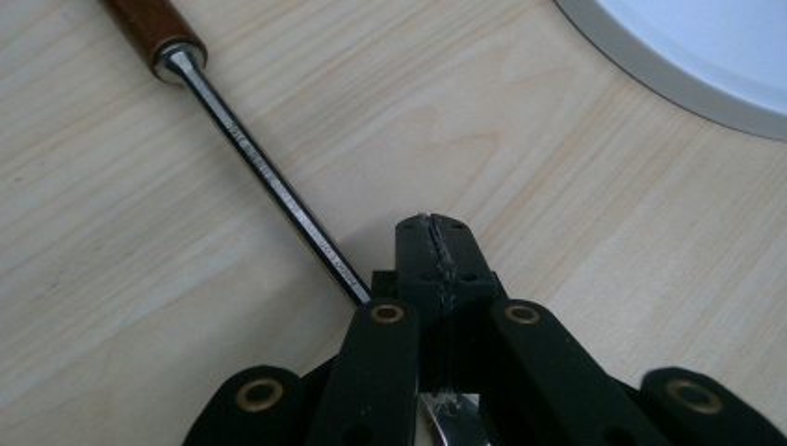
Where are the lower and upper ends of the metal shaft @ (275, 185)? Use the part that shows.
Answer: (365, 302) and (168, 46)
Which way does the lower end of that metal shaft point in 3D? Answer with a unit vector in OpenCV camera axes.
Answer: (0.62, 0.78, -0.09)
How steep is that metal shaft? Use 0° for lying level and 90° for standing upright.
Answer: 4 deg
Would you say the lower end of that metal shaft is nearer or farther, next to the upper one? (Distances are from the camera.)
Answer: Nearer
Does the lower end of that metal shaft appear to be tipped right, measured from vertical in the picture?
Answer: Yes
